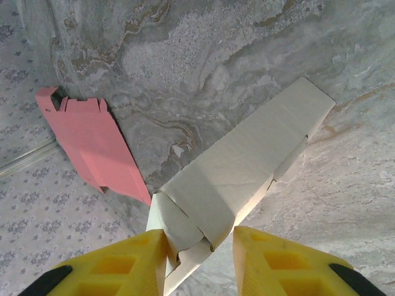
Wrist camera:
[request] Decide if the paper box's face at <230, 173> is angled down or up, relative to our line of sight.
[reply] up
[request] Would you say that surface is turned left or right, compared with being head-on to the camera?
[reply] right
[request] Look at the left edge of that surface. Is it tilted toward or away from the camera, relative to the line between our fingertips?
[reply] toward
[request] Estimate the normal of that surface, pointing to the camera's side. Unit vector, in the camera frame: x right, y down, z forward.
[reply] [0.17, -0.59, -0.79]
